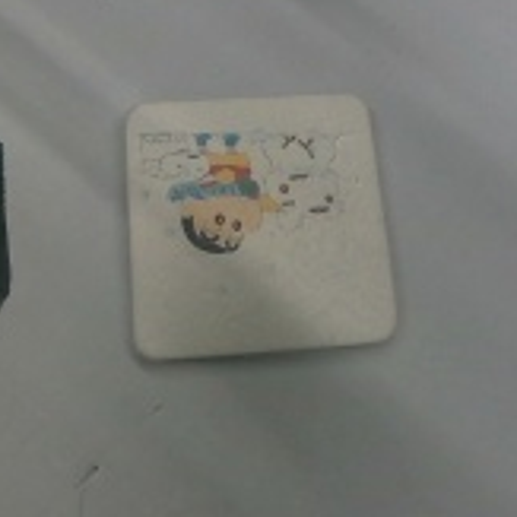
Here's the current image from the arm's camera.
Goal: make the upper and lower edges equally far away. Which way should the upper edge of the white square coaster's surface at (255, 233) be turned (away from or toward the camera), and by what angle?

Turn it 9 deg toward the camera.

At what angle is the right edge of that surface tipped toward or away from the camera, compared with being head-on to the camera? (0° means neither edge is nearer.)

7 deg away.

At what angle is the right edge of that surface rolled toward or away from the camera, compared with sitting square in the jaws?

2 deg away.

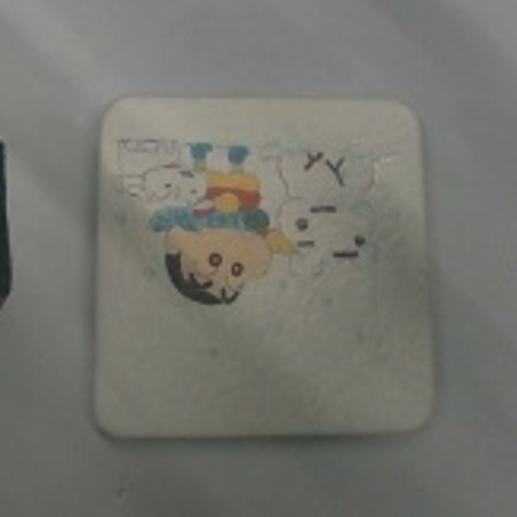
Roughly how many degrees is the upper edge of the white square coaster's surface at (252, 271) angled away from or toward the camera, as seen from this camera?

0 deg.

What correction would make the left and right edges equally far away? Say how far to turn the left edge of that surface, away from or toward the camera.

Turn it 7 deg away from the camera.

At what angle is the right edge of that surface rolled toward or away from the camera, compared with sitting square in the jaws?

2 deg away.

